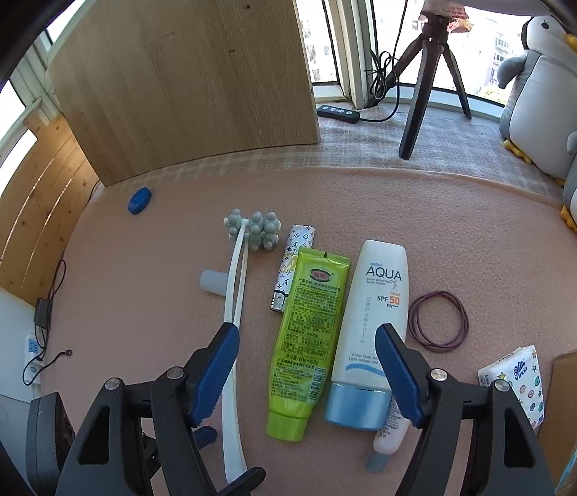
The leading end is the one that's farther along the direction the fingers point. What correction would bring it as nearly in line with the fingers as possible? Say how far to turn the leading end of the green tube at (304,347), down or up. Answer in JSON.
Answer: {"turn": "down", "degrees": 47}
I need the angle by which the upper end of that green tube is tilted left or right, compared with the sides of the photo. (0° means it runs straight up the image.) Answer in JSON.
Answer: {"direction": "right", "degrees": 14}
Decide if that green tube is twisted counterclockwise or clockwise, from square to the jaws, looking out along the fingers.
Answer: clockwise
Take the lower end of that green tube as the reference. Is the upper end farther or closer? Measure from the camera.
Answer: farther
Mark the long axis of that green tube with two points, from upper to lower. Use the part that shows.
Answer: (327,252) and (280,440)
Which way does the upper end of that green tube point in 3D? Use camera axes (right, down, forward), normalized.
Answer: (0.27, -0.82, 0.50)
